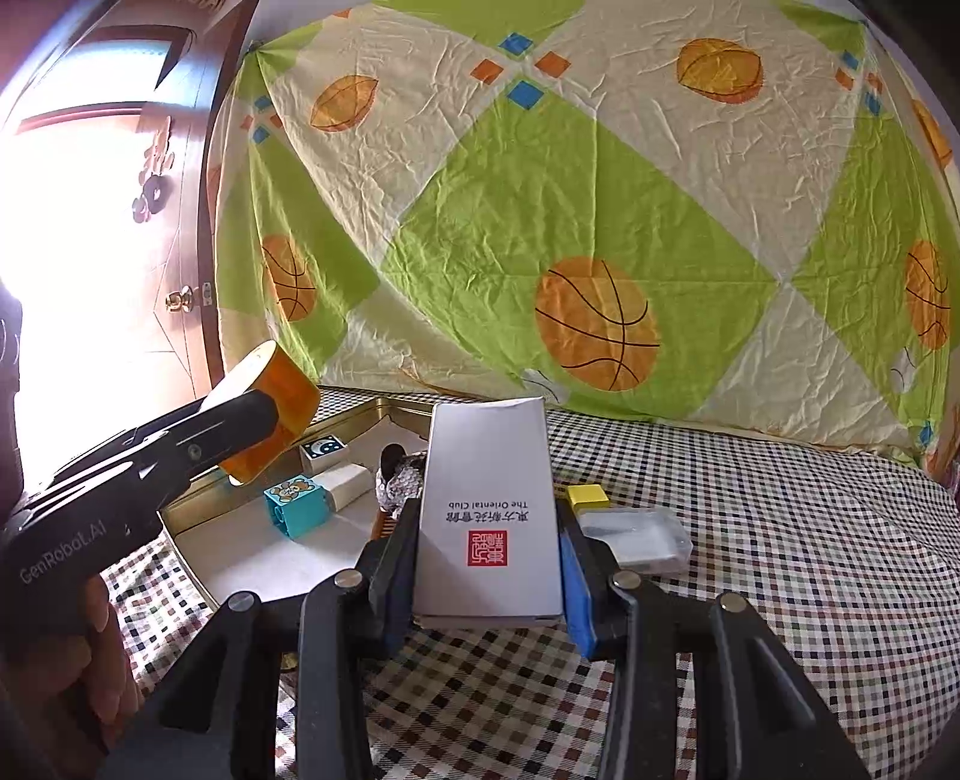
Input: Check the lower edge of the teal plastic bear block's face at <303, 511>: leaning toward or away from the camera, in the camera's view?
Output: Away
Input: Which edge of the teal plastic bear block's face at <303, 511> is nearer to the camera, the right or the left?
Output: Left
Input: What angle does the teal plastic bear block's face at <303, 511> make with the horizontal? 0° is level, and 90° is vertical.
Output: 87 deg
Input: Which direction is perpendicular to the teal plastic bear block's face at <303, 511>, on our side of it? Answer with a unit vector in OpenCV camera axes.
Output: (0.83, 0.12, -0.55)
